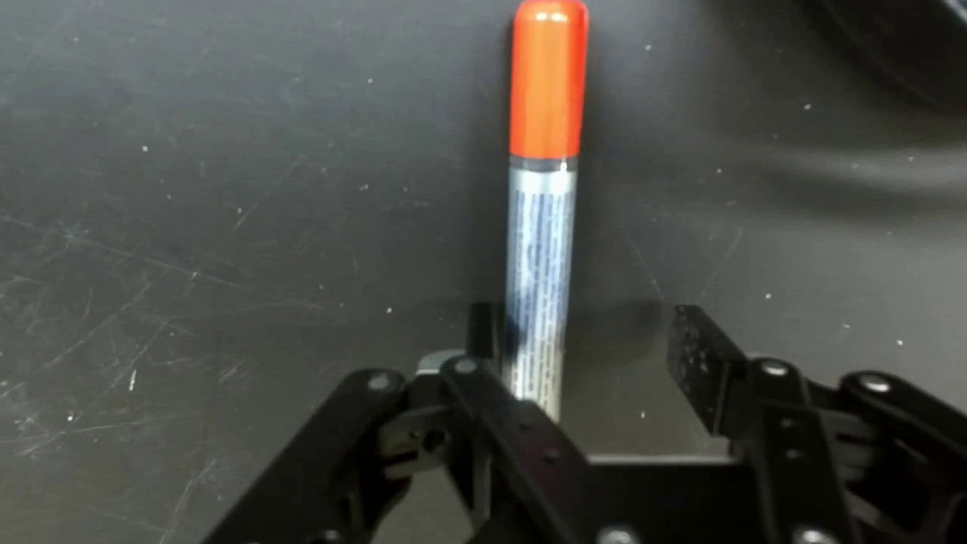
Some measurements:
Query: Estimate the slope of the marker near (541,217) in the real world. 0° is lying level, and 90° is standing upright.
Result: 0 degrees
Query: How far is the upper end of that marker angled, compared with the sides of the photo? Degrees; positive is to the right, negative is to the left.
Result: 3
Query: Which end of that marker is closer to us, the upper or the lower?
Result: upper
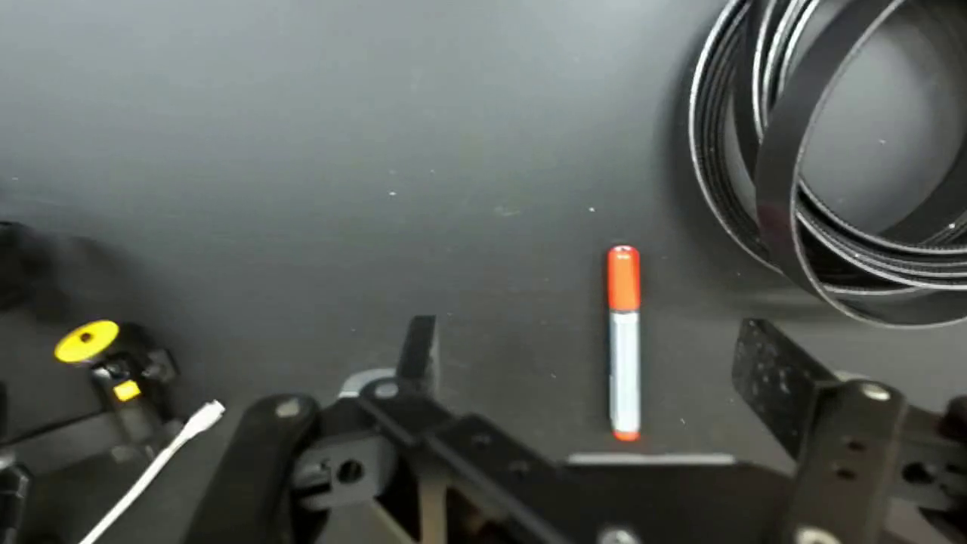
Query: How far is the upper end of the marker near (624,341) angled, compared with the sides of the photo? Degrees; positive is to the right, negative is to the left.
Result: -1
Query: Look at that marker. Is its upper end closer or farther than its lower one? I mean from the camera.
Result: closer
